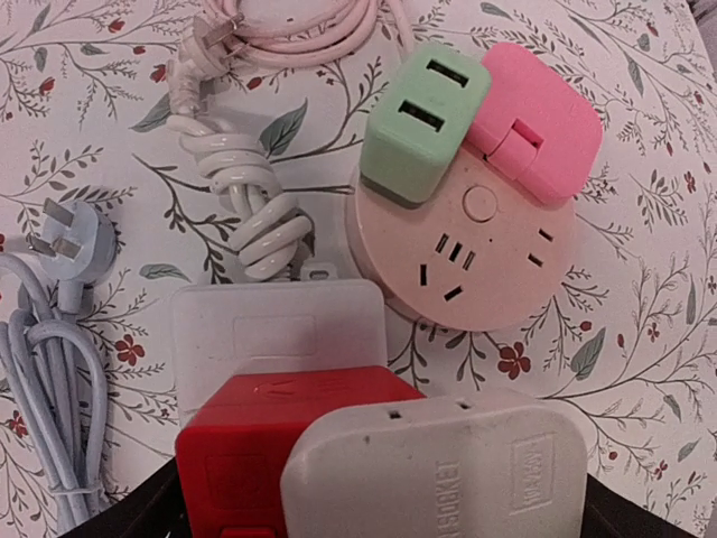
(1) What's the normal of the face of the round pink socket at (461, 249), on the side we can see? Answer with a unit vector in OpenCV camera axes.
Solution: x=0.13, y=-0.07, z=-0.99
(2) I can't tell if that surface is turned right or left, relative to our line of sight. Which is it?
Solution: right
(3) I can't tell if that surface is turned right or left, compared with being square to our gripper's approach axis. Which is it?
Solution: right
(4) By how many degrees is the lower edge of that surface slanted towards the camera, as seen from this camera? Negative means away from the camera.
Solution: 7
